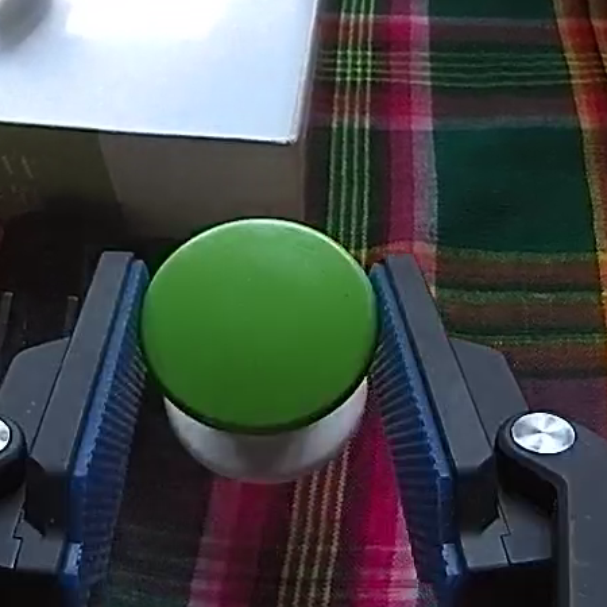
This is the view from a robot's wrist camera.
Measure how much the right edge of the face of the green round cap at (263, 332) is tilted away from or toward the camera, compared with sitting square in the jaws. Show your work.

Normal (right, down, forward): x=-0.02, y=-0.35, z=-0.94
Line between the fingertips: x=1.00, y=-0.01, z=0.07
Result: toward the camera by 5°

